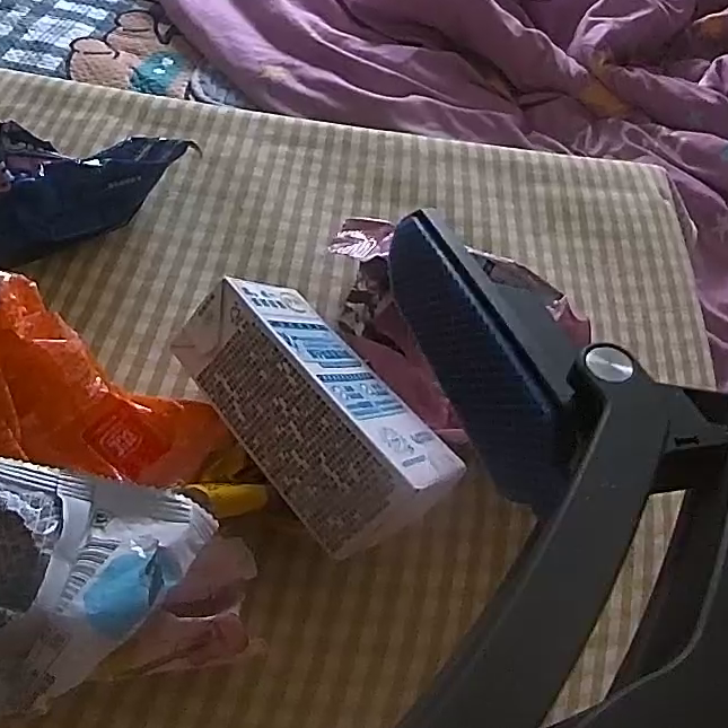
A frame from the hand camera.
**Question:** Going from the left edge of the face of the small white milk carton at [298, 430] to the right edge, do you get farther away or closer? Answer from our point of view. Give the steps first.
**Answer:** Normal (right, down, forward): (-0.44, -0.05, -0.90)
Result: closer

